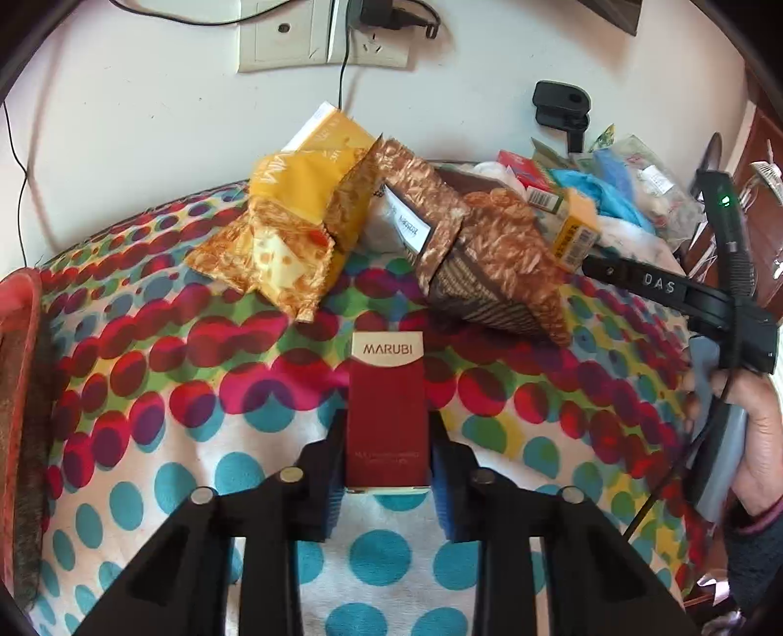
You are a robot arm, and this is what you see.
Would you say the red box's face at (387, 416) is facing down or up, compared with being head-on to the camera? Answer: Up.
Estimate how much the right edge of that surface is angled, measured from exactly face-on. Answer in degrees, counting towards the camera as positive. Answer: -1
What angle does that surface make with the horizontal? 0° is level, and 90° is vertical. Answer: 7 degrees.
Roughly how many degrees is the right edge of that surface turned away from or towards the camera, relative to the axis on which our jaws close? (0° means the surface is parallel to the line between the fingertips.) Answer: 1 degree away from the camera.
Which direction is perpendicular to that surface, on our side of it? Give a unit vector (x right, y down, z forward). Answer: [0.03, -0.59, -0.81]
